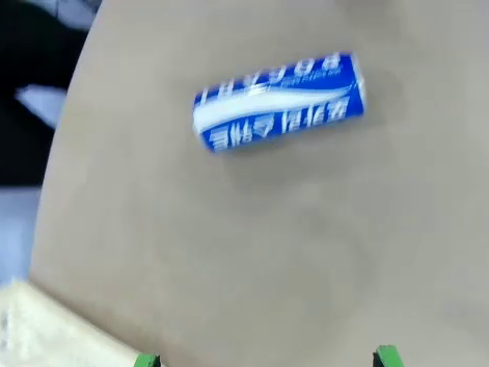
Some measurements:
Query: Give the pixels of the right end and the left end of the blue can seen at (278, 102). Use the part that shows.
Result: (363, 81) and (194, 127)
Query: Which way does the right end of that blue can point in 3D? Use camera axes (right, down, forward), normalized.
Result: [0.93, -0.23, -0.29]
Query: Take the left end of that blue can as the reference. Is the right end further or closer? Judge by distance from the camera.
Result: Closer.
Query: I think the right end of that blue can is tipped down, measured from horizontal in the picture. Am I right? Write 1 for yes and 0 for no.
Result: 0
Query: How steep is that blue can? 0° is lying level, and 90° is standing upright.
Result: 0 degrees.
